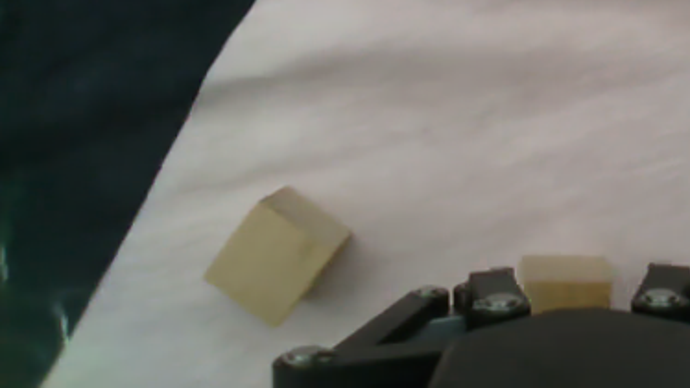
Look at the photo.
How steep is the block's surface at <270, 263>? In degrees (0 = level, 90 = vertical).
1 deg
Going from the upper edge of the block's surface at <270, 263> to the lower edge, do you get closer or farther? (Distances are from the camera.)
farther
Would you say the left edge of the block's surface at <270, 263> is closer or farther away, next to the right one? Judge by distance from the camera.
farther away
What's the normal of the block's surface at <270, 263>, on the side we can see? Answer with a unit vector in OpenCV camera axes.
(-0.23, 0.15, -0.96)
